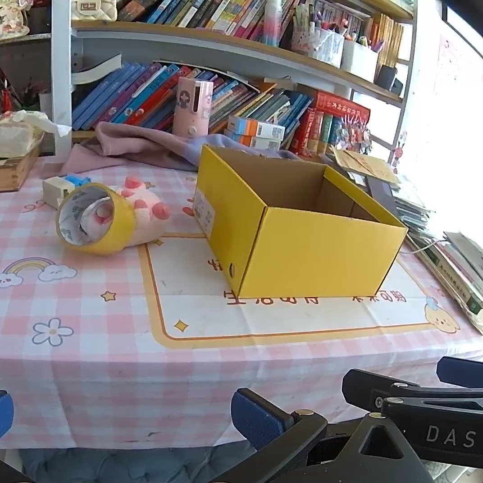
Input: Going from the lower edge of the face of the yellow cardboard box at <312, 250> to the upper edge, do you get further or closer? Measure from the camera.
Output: closer
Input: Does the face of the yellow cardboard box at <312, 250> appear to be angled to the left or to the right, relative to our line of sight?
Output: to the right
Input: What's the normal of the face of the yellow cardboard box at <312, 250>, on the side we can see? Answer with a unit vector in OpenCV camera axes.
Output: (0.34, 0.55, -0.76)
